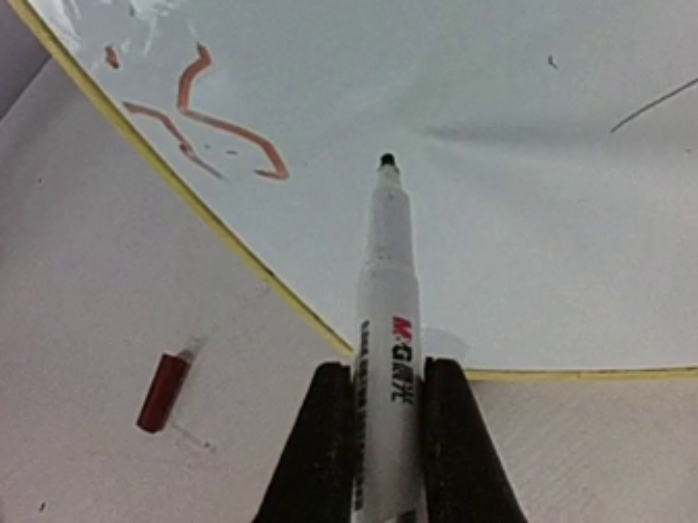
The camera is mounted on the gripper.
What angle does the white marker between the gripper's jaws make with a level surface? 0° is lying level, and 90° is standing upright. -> 23°
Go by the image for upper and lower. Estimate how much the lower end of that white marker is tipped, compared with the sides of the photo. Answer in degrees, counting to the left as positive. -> 1
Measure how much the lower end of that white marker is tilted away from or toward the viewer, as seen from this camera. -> 45° toward
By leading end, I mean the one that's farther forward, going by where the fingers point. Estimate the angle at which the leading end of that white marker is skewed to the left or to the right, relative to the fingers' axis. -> 1° right
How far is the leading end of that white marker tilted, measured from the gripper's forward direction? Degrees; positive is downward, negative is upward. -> 3
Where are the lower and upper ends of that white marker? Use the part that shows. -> column 385, row 522 and column 392, row 154
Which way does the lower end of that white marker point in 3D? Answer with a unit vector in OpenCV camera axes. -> (-0.06, 0.68, -0.73)
